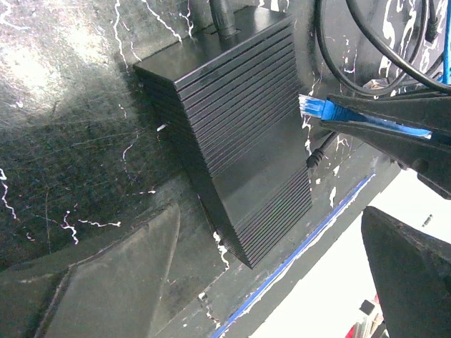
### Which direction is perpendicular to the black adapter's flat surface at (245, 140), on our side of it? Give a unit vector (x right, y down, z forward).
[0.62, 0.40, -0.67]

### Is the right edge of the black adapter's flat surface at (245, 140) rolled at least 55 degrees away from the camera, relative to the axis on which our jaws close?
no

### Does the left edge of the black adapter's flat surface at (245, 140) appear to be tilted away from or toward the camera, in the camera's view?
toward

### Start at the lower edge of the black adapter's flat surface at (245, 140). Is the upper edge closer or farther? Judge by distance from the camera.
closer

